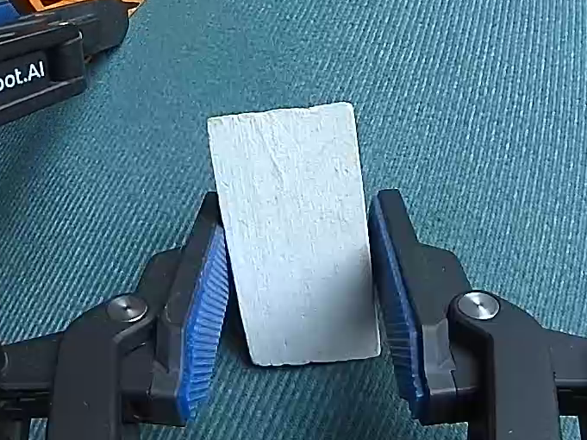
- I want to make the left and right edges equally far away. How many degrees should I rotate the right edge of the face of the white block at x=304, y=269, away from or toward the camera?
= Turn it away from the camera by 4 degrees.
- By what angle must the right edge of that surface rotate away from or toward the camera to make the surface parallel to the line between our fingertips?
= Turn it away from the camera by 3 degrees.
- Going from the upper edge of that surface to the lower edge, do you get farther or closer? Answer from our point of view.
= Farther.
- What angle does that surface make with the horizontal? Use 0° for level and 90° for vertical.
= 47 degrees.
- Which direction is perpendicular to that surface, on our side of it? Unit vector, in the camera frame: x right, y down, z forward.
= (-0.08, 0.37, -0.92)
